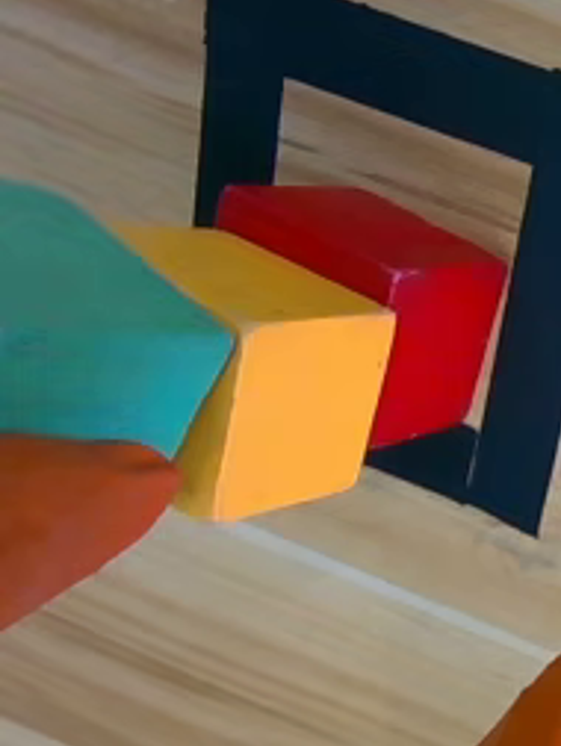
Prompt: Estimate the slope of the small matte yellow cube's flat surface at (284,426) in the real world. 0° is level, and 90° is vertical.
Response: 86 degrees

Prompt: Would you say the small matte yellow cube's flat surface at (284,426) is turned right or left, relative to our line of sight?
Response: right

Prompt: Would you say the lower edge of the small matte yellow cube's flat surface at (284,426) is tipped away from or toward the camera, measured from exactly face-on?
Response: away

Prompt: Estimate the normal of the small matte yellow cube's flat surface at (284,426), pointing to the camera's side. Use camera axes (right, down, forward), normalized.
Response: (0.68, 0.42, -0.61)

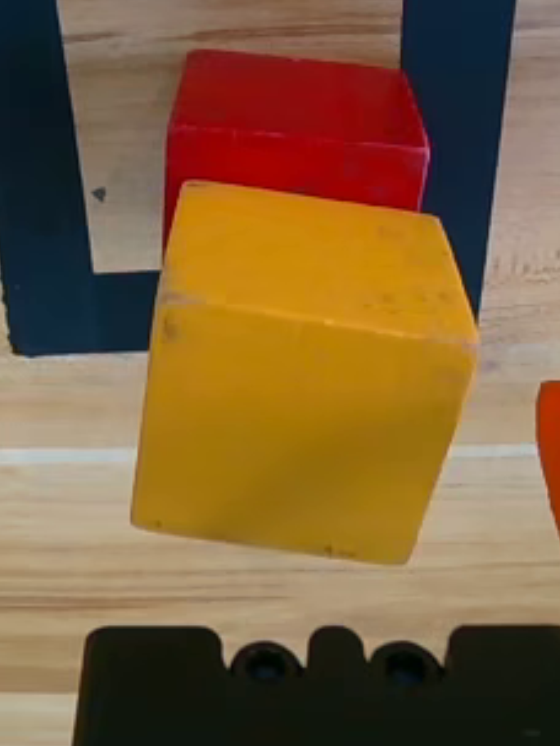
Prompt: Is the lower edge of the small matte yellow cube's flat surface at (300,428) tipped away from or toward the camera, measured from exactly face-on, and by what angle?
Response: away by 37 degrees

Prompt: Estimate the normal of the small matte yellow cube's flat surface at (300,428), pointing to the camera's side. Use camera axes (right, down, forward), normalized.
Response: (-0.02, 0.55, -0.84)

